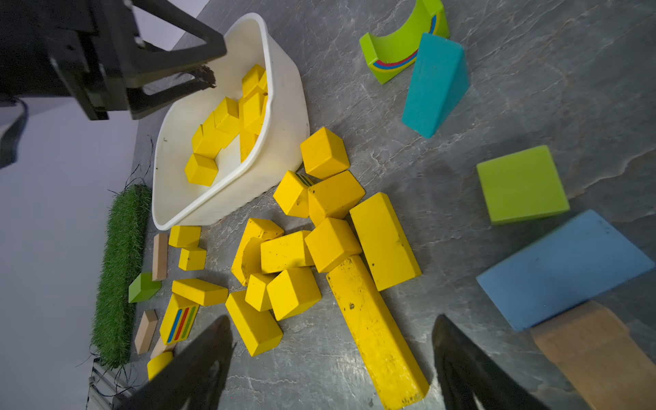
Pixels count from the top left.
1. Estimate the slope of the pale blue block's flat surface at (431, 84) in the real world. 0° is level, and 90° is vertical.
43°
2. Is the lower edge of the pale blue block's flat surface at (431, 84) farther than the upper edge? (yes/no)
Yes
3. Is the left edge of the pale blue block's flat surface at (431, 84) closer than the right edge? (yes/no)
No
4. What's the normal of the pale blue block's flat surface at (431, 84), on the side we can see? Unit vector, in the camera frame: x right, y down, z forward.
x=-0.81, y=0.43, z=-0.40
